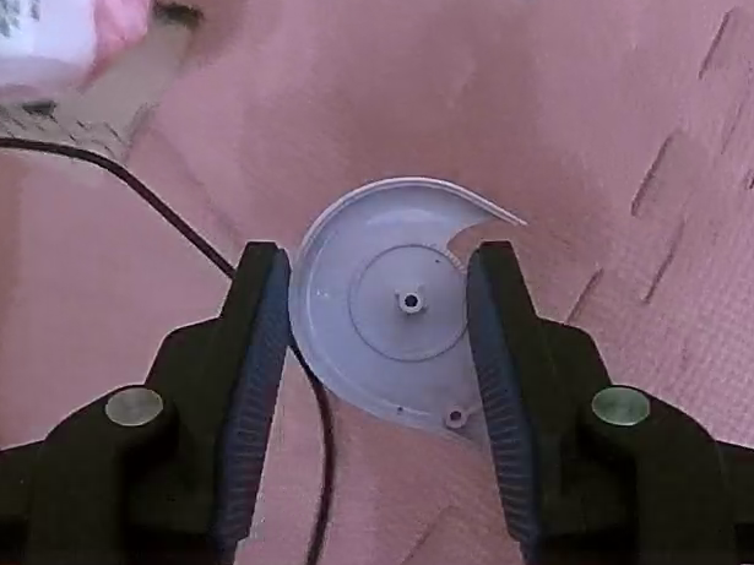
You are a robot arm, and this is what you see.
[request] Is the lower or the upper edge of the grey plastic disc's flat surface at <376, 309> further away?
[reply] Lower
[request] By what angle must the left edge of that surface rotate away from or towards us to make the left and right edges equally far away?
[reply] Turn it towards us by 8°
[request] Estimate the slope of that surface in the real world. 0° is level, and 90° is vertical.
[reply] 23°
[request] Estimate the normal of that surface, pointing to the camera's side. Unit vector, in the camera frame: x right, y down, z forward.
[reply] x=-0.14, y=0.14, z=-0.98
